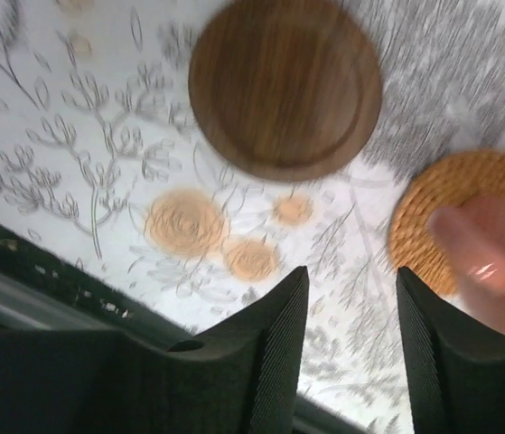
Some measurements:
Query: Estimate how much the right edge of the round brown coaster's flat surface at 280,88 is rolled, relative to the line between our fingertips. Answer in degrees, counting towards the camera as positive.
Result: -13
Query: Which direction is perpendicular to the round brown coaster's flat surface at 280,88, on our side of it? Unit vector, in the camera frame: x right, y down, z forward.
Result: x=-0.02, y=0.43, z=-0.90
